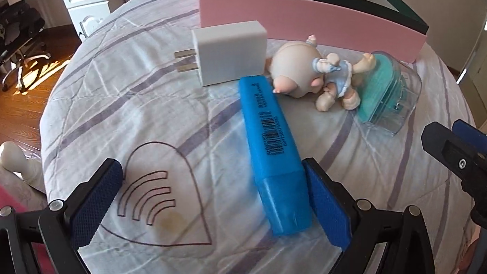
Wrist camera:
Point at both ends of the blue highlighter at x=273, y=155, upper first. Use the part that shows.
x=251, y=74 and x=291, y=235
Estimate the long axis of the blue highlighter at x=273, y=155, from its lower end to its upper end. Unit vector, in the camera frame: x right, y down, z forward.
[-0.17, -0.86, 0.49]
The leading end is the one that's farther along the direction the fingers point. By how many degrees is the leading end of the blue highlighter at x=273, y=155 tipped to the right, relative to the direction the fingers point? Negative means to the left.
-5
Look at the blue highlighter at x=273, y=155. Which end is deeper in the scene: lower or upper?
Upper
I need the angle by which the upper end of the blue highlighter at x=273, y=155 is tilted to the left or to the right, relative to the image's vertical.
Left by 14°
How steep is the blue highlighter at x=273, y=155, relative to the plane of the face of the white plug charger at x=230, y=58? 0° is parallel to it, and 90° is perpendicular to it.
78°
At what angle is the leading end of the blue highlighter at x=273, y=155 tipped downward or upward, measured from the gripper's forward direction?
Up by 34°
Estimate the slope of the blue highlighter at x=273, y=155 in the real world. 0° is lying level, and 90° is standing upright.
1°
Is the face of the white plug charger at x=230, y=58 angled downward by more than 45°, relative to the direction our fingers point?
No
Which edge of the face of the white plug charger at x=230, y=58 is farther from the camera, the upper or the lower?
Lower
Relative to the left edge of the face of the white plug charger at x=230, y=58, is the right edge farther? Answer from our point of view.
Yes
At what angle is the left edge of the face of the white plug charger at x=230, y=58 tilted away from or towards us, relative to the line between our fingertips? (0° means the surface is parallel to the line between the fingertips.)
Towards by 12°
